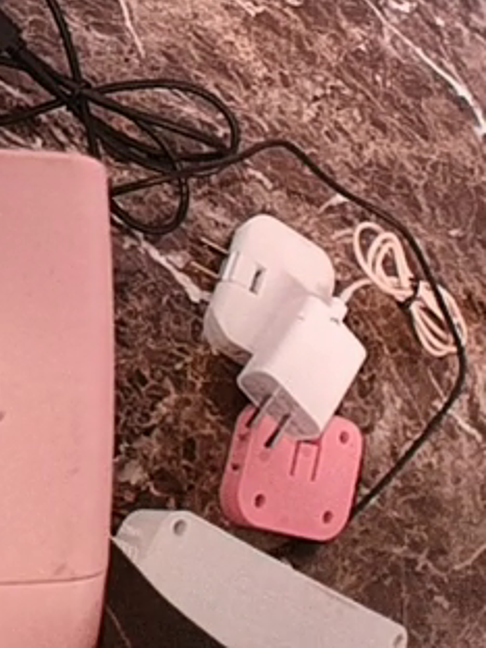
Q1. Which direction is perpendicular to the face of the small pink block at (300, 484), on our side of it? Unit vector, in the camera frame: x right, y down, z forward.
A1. [0.54, -0.19, -0.82]

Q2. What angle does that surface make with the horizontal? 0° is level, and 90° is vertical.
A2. 1 deg.

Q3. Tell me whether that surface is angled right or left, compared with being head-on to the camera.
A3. Right.

